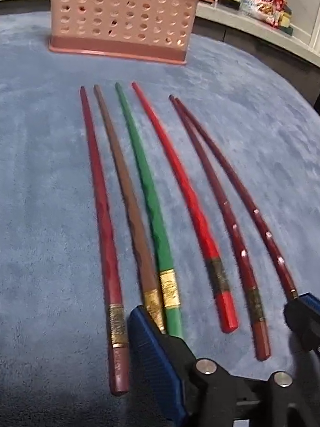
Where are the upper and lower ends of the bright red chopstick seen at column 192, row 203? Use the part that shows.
column 133, row 82 and column 231, row 332
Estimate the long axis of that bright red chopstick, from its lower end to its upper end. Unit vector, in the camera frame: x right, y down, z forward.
[-0.24, -0.78, 0.58]
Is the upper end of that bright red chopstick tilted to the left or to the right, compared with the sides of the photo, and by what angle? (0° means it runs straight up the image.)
21 degrees left
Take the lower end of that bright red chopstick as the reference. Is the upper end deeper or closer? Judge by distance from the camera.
Deeper
